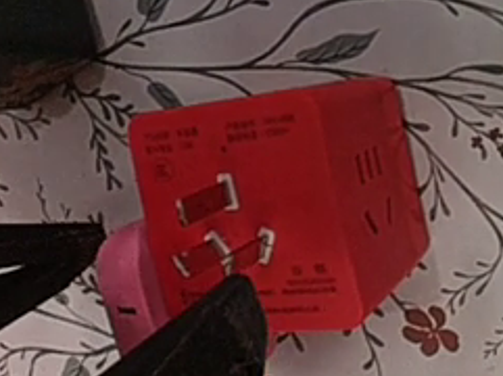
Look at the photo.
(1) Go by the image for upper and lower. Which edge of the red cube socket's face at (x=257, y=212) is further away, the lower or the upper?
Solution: Lower
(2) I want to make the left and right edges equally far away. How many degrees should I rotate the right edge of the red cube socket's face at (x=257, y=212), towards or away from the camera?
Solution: Turn it away from the camera by 30°
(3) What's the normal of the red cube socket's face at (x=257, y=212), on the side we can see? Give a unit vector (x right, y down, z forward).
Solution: [-0.49, 0.19, -0.85]
